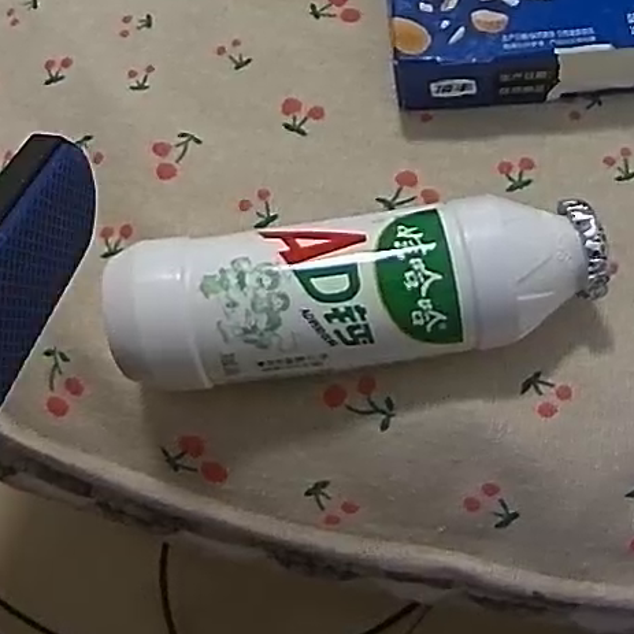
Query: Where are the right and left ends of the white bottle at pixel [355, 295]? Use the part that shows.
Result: [606, 245] and [101, 322]
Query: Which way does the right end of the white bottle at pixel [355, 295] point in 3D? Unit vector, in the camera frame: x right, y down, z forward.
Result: x=0.99, y=-0.16, z=-0.03
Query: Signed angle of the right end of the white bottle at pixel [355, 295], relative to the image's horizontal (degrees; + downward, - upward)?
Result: -9
